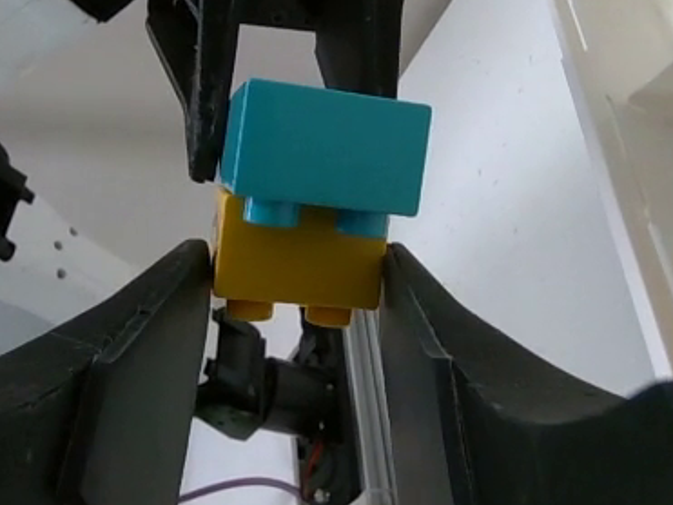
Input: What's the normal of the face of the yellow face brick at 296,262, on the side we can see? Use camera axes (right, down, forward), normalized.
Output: (0.08, 0.27, -0.96)
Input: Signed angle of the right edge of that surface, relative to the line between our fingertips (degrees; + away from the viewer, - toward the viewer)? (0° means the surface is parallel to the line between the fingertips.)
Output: 4
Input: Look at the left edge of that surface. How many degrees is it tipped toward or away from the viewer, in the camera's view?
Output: Toward by 2 degrees
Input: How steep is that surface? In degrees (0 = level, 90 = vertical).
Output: 77 degrees
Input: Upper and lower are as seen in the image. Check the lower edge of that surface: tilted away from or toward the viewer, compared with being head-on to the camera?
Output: Away
